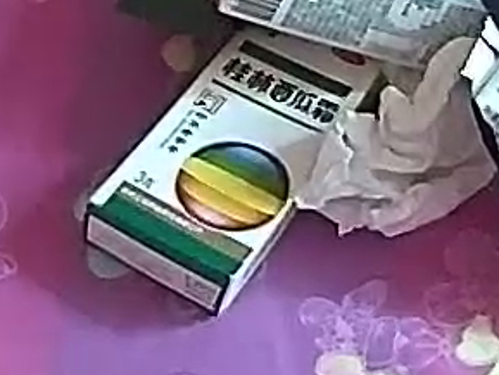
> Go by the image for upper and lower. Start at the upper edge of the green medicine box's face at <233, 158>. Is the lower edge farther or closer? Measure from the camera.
closer
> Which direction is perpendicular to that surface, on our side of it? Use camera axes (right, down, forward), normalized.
[0.13, -0.54, -0.83]
